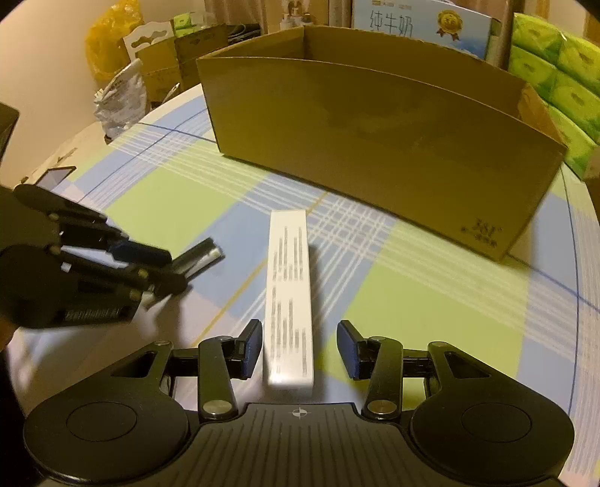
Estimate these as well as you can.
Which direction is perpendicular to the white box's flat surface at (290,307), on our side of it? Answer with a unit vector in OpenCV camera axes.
(-0.05, -0.68, -0.73)

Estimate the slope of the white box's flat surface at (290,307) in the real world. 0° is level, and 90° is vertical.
5°.

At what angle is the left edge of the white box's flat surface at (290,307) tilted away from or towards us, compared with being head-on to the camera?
5° away.

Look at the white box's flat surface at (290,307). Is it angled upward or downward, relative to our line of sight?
Up.

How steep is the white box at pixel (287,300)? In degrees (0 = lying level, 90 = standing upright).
5°.

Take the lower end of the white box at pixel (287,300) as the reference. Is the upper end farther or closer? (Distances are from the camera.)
Farther.

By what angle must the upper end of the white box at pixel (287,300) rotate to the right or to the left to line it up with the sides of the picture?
Turn it 1° right.

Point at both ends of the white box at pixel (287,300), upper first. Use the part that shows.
(286,209) and (289,390)

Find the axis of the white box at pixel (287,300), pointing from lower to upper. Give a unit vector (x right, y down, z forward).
(-0.04, -0.72, 0.69)

